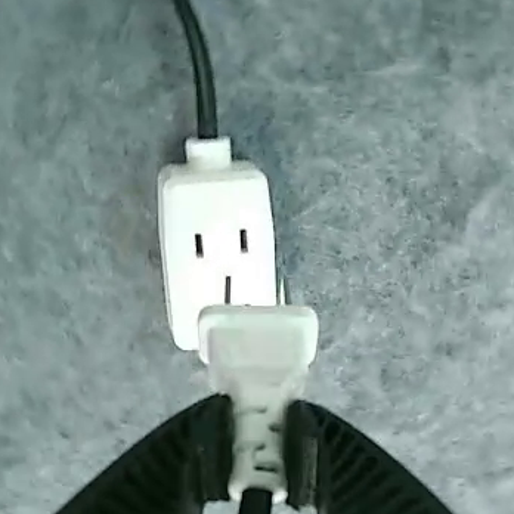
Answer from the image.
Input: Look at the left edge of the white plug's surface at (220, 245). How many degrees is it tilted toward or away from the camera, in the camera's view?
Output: 0 degrees
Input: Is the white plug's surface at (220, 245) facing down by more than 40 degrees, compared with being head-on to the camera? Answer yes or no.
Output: no
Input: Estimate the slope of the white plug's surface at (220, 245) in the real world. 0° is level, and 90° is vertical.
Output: 2 degrees
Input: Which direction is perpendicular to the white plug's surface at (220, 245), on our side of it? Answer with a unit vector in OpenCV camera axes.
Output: (0.05, 0.29, -0.95)
